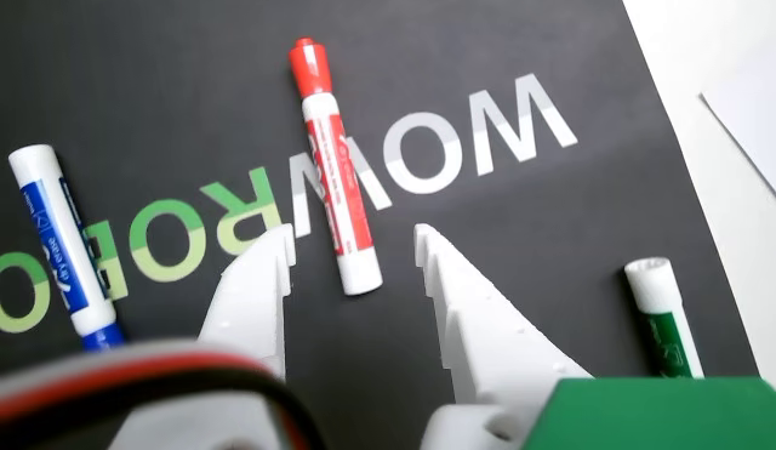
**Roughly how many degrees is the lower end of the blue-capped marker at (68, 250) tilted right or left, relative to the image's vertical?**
right by 20 deg

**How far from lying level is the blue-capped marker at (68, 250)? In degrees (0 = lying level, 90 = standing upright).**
3 deg

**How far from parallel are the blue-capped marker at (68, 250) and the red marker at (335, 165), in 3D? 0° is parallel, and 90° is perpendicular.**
10 deg

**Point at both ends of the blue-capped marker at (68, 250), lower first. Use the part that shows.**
(107, 351) and (31, 145)

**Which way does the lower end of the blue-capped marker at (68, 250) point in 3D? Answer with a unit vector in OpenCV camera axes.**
x=0.41, y=0.90, z=0.16

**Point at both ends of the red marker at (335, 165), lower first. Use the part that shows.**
(365, 293) and (303, 38)

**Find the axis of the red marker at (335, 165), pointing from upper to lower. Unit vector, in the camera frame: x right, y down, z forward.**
x=0.25, y=0.96, z=0.14

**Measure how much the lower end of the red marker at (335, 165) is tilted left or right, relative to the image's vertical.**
right by 14 deg

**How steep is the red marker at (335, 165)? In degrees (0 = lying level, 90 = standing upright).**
2 deg

